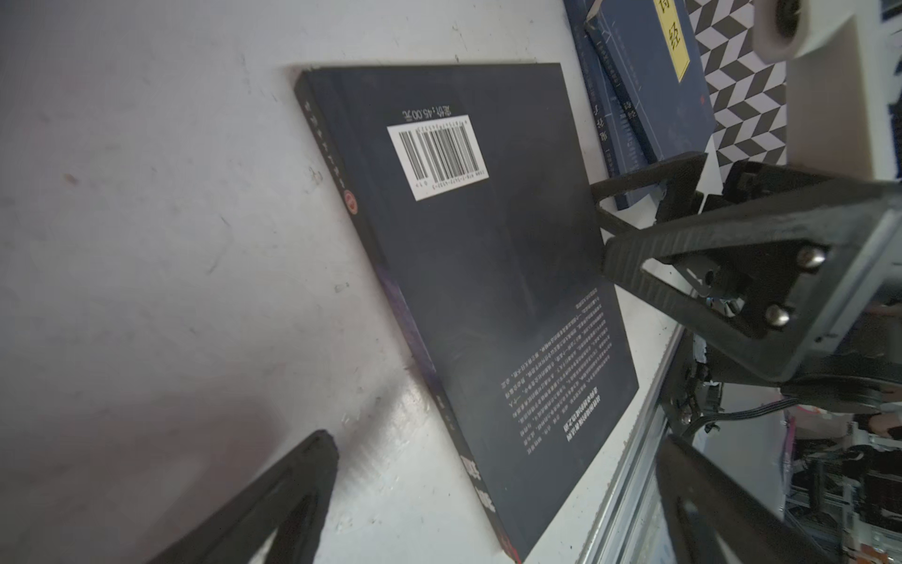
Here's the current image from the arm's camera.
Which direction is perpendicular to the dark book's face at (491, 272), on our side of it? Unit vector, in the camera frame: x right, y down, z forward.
(0.56, -0.08, -0.83)

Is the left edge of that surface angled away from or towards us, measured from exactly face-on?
towards

